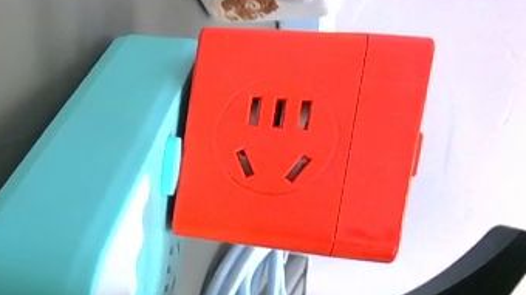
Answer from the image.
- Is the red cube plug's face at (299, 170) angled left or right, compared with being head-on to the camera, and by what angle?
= 4 degrees right.
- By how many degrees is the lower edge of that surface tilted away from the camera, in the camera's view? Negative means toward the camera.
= -8
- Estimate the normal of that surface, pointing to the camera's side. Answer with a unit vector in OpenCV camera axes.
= (0.02, -0.17, -0.99)
